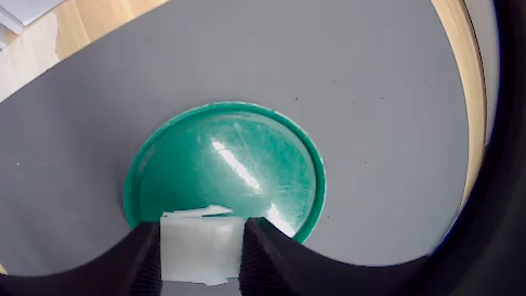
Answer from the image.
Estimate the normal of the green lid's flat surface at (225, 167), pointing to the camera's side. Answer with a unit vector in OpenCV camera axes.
(0.19, 0.00, -0.98)
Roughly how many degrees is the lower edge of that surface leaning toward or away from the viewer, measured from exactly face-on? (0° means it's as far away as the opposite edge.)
4° away from the viewer.
